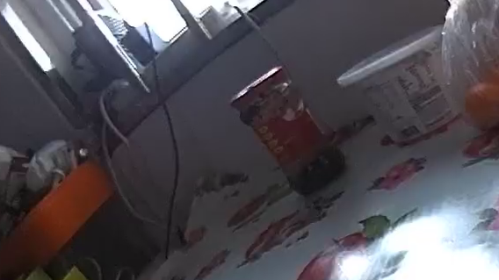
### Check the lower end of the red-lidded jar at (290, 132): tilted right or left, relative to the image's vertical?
Right.

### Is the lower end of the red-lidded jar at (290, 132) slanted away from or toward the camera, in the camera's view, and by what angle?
Away from the camera by 8°.

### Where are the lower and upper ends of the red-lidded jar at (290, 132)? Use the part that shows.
(326, 184) and (254, 80)

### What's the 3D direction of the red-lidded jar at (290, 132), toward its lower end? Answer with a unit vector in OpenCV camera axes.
(0.59, 0.80, 0.10)

